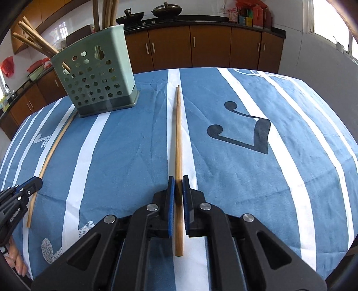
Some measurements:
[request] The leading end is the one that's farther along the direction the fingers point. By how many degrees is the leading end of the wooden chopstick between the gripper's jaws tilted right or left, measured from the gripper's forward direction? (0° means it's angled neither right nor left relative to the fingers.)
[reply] 0°
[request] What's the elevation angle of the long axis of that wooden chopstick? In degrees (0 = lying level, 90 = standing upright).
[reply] 1°
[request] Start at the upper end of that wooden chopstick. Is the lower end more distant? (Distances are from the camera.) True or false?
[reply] False
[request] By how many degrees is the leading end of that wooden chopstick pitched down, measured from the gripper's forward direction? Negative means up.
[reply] -35
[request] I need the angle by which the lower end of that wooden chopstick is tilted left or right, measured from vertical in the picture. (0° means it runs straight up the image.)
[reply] 0°
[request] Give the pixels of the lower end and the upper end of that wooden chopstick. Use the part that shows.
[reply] (179, 256) and (178, 85)
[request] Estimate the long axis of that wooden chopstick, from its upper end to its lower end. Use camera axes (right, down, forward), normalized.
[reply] (0.00, 0.77, -0.64)
